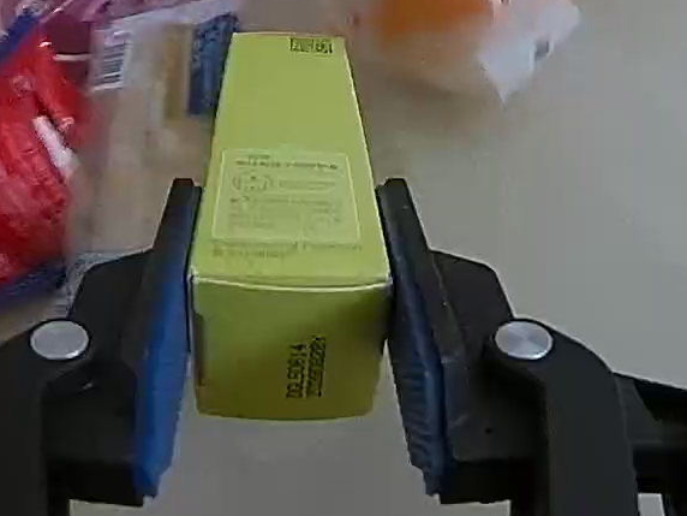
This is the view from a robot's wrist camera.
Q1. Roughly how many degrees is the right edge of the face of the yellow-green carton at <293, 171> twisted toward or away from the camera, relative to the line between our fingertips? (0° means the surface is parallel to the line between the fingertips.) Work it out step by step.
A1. Normal (right, down, forward): x=0.06, y=-0.70, z=-0.71
Line between the fingertips: x=1.00, y=-0.01, z=0.07
Result: Away by 1 deg.

